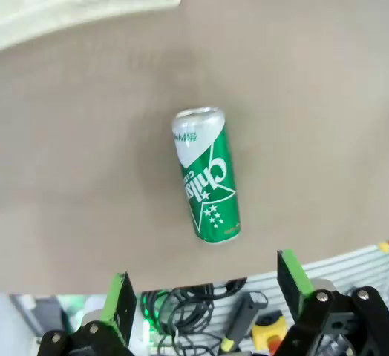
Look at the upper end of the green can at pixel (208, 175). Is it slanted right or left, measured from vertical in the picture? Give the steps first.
Ends: upper (195, 108); lower (221, 242)
Result: left

